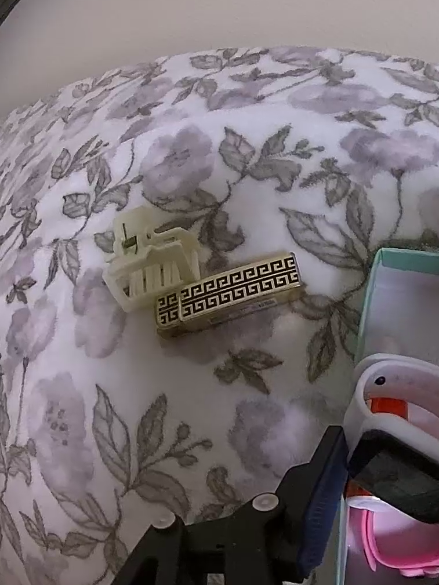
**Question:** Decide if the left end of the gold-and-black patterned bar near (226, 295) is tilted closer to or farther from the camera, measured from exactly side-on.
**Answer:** Farther from the camera.

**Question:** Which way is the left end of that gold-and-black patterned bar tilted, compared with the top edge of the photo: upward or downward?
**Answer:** Downward.

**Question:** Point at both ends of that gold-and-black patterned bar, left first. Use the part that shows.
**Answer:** (155, 323) and (298, 271)

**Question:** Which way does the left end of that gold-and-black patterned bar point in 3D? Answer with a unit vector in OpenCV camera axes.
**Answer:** [-0.93, 0.31, 0.18]

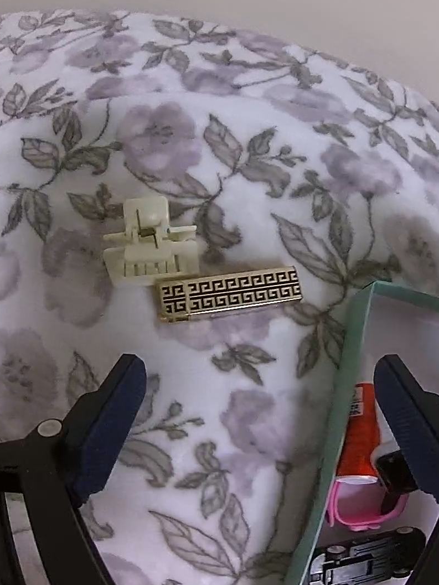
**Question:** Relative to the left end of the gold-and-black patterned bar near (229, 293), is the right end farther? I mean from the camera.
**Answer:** Yep.

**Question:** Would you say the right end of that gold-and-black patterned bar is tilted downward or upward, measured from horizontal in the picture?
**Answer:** Upward.

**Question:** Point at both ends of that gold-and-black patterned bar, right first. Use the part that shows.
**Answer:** (300, 280) and (157, 305)

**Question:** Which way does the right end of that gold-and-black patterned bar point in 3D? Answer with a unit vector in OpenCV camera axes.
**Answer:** [0.98, -0.17, 0.12]

